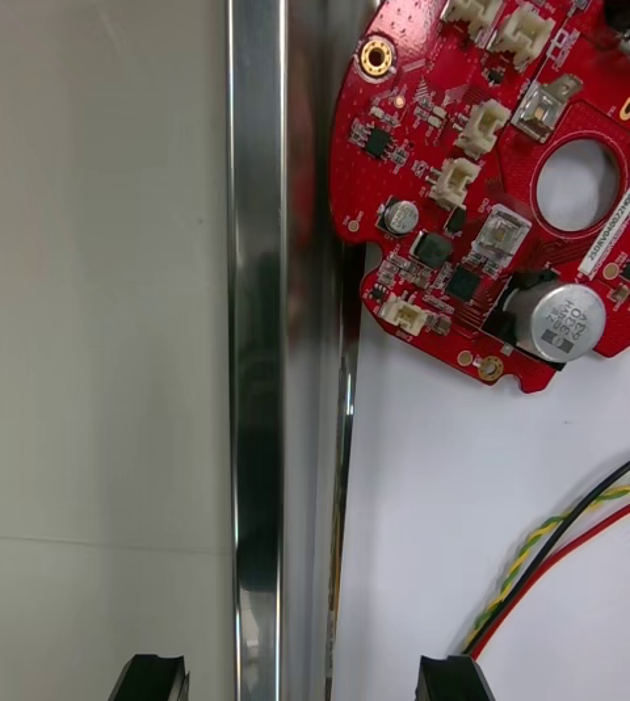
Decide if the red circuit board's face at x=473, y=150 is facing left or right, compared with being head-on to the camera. right
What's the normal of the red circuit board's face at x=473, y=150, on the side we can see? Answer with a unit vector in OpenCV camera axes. x=0.08, y=0.20, z=-0.98
